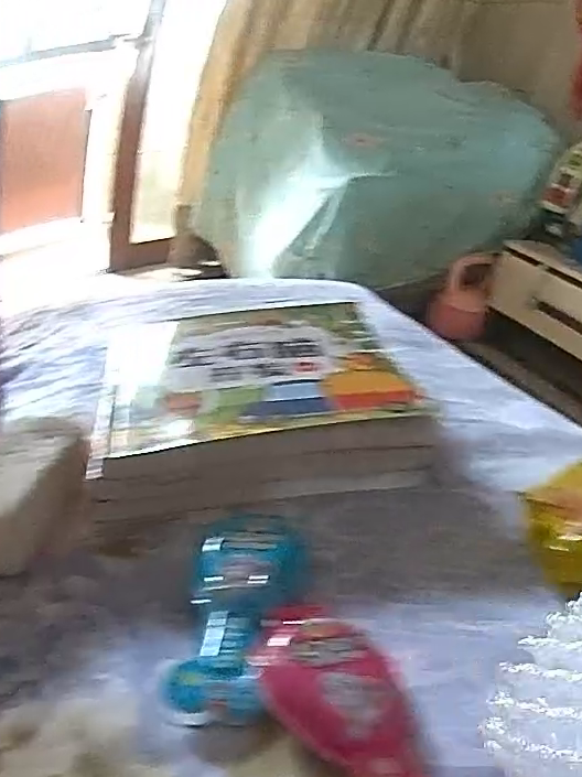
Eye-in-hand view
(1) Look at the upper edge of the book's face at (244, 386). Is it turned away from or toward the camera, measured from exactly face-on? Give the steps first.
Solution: Normal (right, down, forward): x=0.03, y=-0.91, z=-0.42
Result: away
